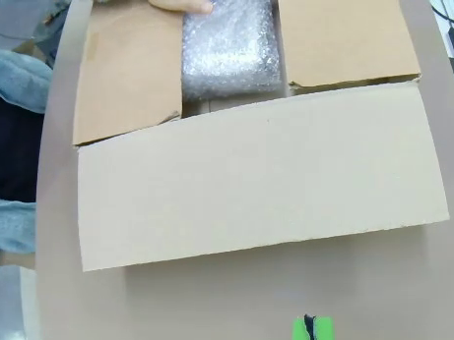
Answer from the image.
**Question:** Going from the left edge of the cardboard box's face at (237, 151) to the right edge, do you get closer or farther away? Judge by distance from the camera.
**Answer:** closer

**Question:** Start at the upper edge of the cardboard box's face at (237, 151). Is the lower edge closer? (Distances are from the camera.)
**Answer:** yes

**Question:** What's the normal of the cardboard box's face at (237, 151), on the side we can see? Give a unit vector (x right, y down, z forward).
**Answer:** [-0.27, -0.31, -0.91]

